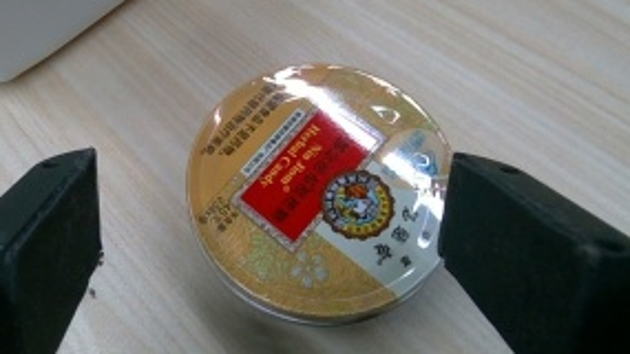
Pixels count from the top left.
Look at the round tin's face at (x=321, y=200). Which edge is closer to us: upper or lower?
the lower edge
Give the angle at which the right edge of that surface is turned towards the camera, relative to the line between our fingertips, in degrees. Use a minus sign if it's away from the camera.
6
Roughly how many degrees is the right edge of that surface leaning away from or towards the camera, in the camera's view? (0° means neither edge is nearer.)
5° away from the camera
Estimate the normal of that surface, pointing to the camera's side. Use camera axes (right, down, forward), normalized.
(0.07, -0.36, -0.93)
